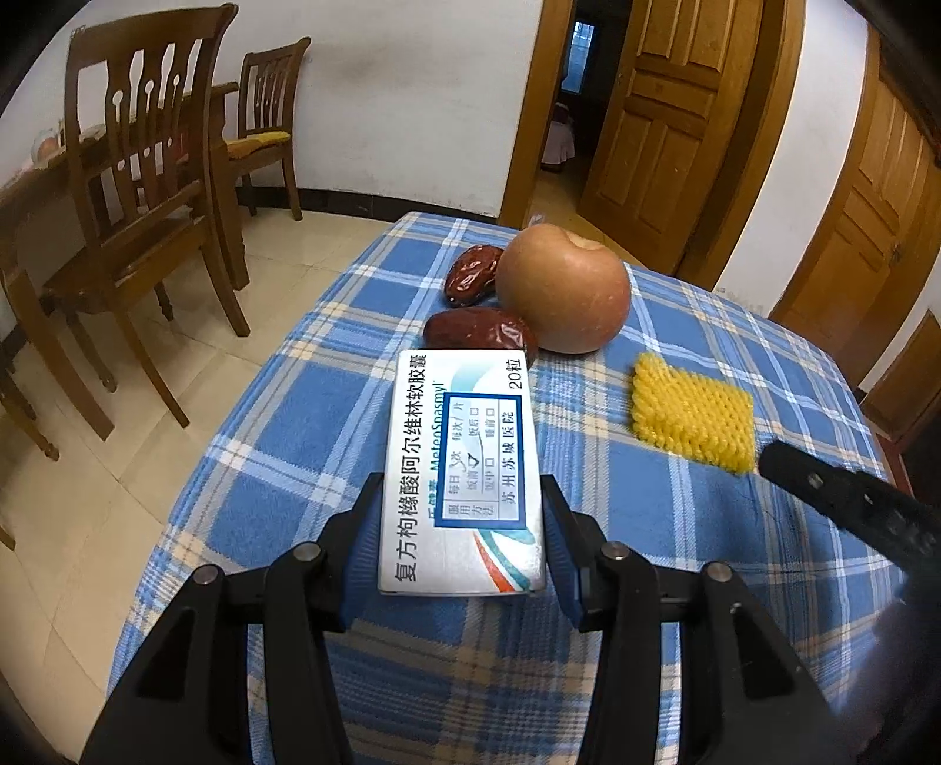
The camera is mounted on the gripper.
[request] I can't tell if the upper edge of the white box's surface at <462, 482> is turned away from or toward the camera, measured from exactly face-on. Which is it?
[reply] Away from the camera
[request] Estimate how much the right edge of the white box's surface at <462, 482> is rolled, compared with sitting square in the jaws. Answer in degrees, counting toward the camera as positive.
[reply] 0
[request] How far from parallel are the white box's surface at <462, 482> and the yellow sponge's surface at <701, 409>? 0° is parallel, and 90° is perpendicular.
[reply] 7 degrees
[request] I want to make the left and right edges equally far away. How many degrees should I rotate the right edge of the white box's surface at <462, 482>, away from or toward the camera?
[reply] 0 degrees
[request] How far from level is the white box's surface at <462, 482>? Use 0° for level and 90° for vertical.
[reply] 10 degrees
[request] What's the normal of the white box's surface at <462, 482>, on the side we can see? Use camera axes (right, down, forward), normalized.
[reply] [0.03, -0.57, -0.82]
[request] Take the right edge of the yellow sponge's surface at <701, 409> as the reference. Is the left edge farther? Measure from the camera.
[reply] Nope
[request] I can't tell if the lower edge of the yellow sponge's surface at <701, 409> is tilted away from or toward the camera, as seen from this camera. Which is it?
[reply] Toward the camera
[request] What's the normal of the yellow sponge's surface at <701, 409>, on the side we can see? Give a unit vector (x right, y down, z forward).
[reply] [0.10, -0.64, -0.76]
